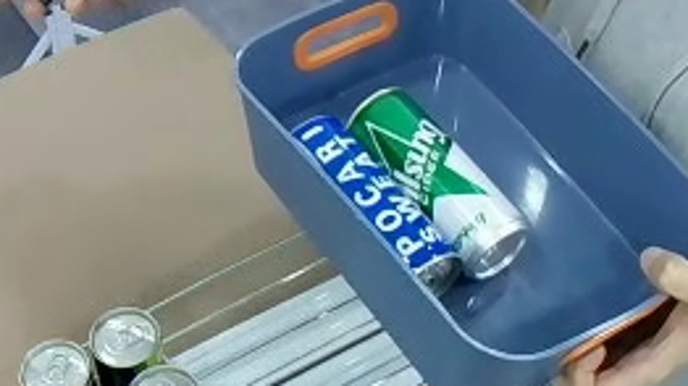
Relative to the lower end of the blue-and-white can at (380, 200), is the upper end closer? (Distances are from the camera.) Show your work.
Ends: upper (308, 118); lower (452, 283)
Axis, lower to upper (right, down, forward): (-0.58, -0.68, 0.45)
Result: no

